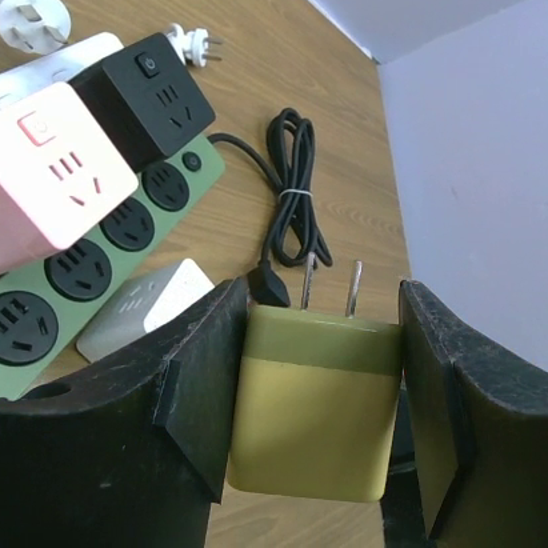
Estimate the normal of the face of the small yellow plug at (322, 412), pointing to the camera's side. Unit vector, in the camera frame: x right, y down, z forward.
x=-0.07, y=0.02, z=-1.00

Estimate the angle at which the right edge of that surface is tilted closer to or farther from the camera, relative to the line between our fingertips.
4 degrees farther

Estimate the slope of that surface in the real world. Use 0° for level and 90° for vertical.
58 degrees

